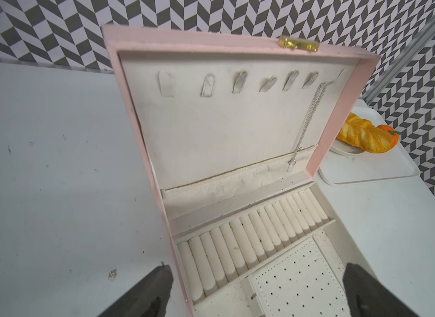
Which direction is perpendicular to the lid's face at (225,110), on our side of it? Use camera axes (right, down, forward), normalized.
(0.38, 0.67, -0.64)
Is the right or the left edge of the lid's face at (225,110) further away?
Right
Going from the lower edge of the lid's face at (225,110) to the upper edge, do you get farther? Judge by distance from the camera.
No
